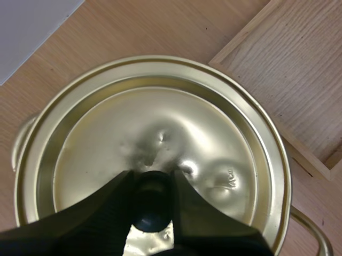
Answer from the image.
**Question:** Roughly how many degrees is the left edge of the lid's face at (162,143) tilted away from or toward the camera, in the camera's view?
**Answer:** Away from the camera by 4 deg.

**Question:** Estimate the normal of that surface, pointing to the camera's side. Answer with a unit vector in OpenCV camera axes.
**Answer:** x=-0.03, y=0.03, z=-1.00

